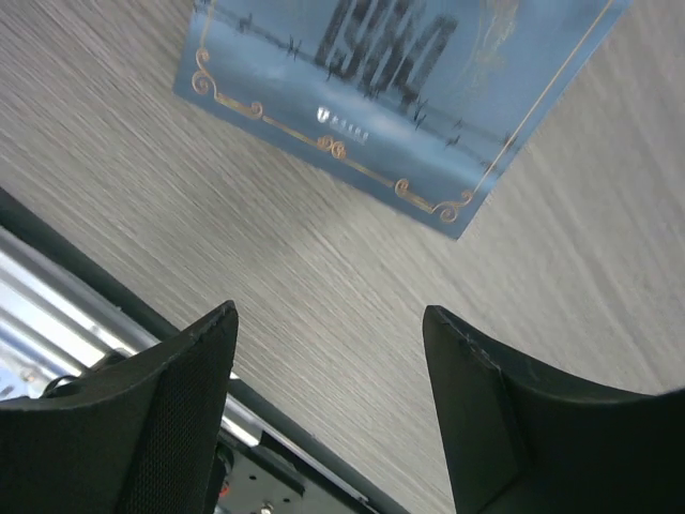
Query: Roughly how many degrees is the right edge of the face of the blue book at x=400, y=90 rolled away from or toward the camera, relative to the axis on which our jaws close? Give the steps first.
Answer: Normal (right, down, forward): x=-0.08, y=0.48, z=-0.88
Line between the fingertips: x=1.00, y=0.00, z=0.01
Result: toward the camera by 5 deg
